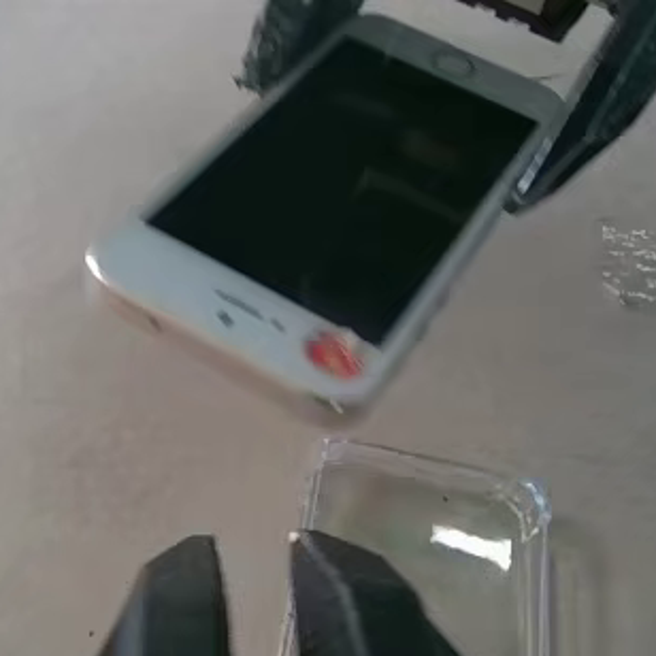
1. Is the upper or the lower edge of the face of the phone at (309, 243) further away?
upper
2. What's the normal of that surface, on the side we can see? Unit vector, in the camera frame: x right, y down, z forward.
(0.23, -0.70, -0.68)
